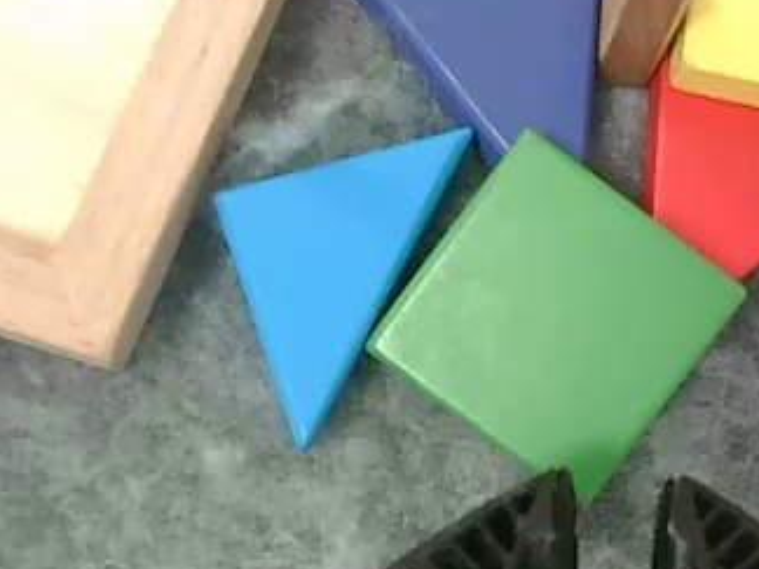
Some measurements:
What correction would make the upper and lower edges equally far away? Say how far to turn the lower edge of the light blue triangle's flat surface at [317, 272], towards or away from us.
turn it away from us by 10 degrees
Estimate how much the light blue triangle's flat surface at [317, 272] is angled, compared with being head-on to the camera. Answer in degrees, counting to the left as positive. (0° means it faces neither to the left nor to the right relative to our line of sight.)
4
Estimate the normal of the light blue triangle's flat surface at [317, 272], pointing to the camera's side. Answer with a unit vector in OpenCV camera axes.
(-0.01, -0.17, -0.99)
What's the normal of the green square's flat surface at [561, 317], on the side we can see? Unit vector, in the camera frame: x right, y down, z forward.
(-0.07, -0.15, -0.99)
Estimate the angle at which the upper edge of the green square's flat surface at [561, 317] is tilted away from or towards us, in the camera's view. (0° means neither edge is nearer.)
away from us by 7 degrees
